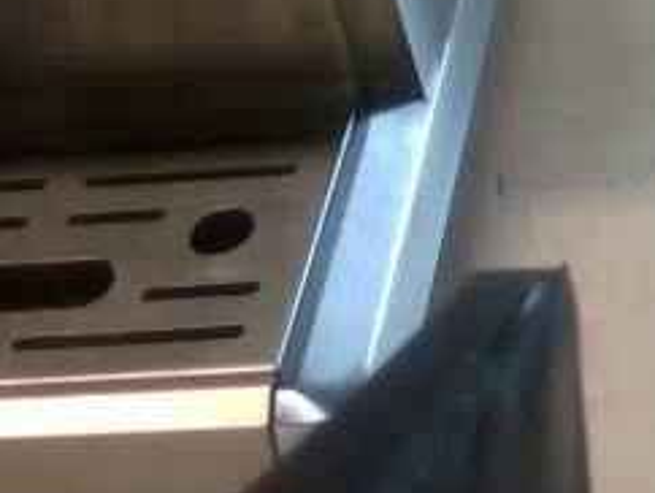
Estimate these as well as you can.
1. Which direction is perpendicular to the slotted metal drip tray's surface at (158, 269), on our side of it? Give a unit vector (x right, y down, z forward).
[-0.26, -0.67, -0.70]
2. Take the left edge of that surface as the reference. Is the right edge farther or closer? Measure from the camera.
Closer.
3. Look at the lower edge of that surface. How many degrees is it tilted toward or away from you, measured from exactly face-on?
44° toward.
